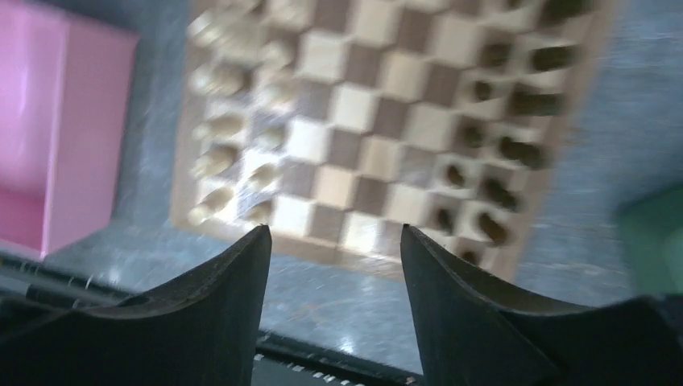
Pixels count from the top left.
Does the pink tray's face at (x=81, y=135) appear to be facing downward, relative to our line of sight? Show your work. Normal (right, down, forward): [0.95, 0.30, 0.05]
Result: yes
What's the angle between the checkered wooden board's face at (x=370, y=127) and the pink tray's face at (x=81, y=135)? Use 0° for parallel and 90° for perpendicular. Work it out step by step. Normal (right, down, forward): [-0.06, 0.26, -0.96]
Other normal: [0.95, 0.30, 0.05]
Result: 89°
